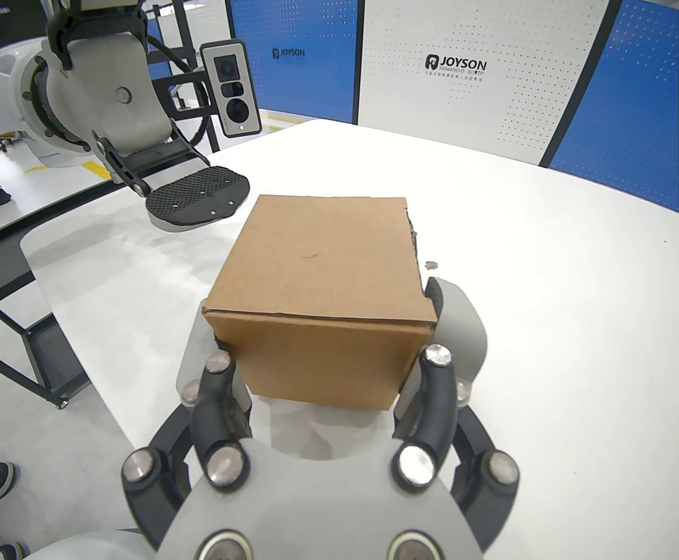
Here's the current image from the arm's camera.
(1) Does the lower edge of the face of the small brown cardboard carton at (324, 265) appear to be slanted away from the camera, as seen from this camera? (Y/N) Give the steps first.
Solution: Normal (right, down, forward): (0.00, -0.67, -0.74)
Result: N
